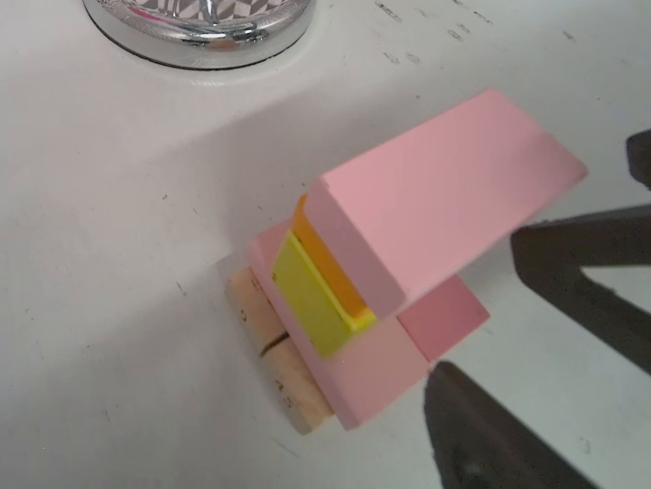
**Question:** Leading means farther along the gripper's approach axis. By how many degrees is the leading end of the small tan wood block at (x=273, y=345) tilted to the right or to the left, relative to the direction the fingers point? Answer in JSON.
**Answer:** {"direction": "left", "degrees": 28}

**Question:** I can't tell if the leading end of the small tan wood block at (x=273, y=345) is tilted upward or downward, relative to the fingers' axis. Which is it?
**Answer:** up

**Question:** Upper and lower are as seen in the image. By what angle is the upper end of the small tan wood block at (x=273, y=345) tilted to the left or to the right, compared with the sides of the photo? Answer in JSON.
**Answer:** {"direction": "left", "degrees": 27}

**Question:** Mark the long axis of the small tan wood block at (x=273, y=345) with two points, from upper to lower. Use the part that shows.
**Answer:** (x=237, y=273) and (x=316, y=428)

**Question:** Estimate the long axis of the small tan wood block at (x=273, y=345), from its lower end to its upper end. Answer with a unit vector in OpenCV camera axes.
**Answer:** (-0.53, -0.82, 0.22)

